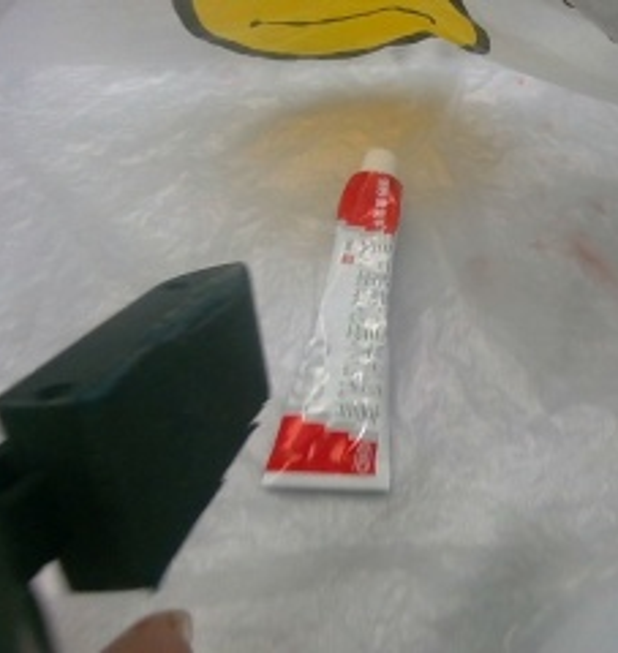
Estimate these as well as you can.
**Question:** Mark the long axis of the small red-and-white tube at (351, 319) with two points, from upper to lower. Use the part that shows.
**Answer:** (379, 146) and (324, 493)

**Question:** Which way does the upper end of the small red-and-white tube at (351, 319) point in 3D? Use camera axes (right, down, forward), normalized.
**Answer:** x=0.16, y=-0.84, z=0.51

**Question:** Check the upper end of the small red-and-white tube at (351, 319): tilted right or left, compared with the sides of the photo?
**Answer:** right

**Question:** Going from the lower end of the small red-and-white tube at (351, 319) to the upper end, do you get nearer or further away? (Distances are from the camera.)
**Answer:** further away

